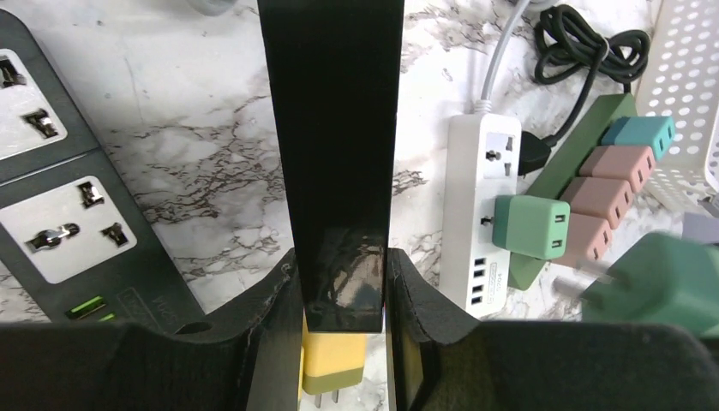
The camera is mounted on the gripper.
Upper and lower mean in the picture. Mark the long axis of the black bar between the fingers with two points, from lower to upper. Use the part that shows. (349,333) and (324,0)
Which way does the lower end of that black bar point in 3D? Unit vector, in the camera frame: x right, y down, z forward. [0.03, 0.82, 0.57]
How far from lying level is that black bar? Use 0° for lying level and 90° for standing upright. 21 degrees
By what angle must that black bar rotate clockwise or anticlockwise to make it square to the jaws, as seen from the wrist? turn it 2 degrees clockwise
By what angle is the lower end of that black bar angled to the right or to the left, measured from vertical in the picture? 4 degrees to the right
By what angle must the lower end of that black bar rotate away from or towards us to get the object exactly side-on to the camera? turn it 36 degrees towards us
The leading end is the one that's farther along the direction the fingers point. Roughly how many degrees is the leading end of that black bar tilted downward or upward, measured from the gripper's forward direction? 75 degrees upward
